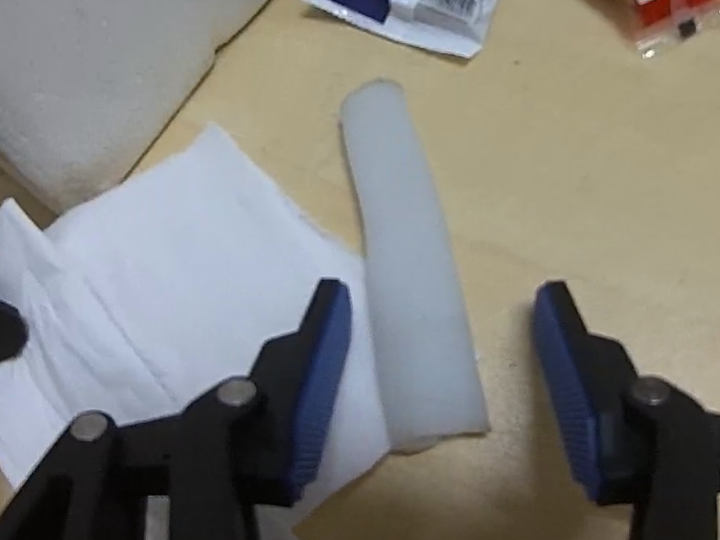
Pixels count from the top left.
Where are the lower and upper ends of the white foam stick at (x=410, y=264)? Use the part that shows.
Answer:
(x=452, y=444) and (x=373, y=81)
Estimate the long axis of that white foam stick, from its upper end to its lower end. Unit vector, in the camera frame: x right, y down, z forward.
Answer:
x=0.15, y=0.93, z=-0.35
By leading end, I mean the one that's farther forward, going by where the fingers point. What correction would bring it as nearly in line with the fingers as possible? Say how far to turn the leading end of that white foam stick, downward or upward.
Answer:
turn it down by 44°
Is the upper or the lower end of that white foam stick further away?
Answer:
upper
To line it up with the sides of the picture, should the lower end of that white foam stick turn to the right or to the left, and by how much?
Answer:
turn it left by 12°
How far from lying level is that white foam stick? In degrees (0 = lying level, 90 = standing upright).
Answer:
5°
